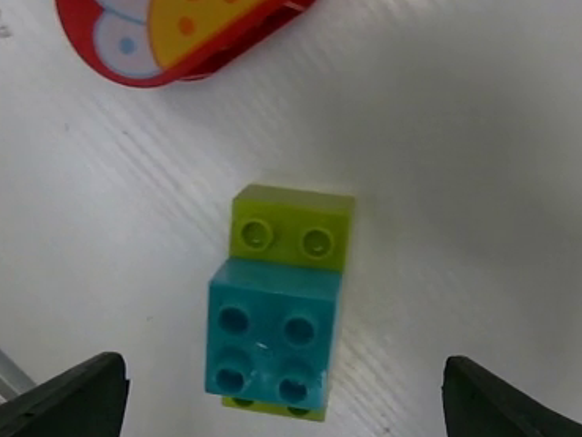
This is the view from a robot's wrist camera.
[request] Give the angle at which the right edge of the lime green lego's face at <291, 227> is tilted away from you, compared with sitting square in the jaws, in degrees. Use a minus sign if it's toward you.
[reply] -4
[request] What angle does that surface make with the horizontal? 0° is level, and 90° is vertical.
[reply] 11°
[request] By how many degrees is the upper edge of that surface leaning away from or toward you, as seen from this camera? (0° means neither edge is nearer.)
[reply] Toward by 6°
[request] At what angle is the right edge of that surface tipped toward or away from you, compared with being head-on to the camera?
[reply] Toward by 5°
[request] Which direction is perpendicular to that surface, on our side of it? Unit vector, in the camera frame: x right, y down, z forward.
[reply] x=-0.09, y=0.08, z=-0.99
